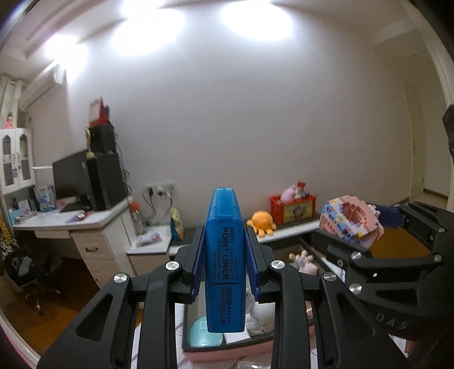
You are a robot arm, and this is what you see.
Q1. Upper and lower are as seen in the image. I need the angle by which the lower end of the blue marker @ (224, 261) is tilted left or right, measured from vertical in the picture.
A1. right by 1 deg

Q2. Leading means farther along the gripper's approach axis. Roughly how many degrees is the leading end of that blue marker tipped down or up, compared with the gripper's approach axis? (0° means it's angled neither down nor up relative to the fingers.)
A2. up by 46 deg

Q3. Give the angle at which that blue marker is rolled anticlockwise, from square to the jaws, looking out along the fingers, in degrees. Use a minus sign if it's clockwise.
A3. 1

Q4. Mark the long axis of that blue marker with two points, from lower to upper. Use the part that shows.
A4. (226, 332) and (223, 187)

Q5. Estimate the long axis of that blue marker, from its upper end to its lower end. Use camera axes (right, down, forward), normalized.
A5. x=0.03, y=0.87, z=-0.48

